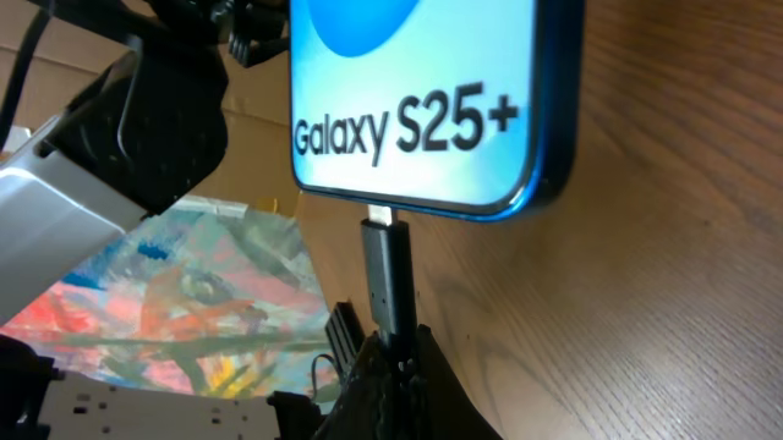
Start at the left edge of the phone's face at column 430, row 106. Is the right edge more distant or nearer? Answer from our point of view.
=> nearer
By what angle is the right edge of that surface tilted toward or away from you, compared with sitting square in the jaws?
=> 51° toward me
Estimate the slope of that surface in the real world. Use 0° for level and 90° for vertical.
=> 14°
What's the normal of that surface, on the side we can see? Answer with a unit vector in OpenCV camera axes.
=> x=-0.78, y=0.07, z=-0.62
